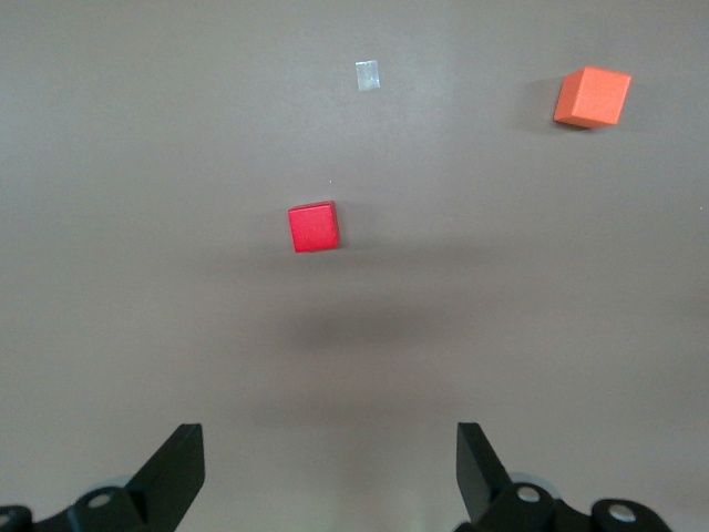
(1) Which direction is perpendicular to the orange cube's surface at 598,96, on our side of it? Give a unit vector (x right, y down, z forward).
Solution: [-0.06, 0.23, -0.97]
